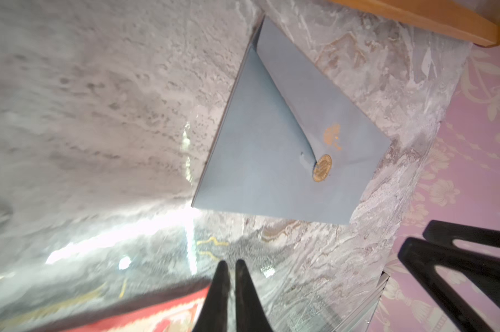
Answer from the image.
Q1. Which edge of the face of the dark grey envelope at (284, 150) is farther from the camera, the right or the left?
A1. Right.

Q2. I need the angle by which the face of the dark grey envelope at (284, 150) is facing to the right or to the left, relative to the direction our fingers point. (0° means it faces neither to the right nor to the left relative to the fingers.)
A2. 28 degrees right.

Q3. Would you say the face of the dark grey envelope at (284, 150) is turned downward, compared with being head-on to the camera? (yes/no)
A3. Yes.

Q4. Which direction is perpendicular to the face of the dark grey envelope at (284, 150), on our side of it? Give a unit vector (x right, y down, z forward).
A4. [0.55, 0.35, -0.76]

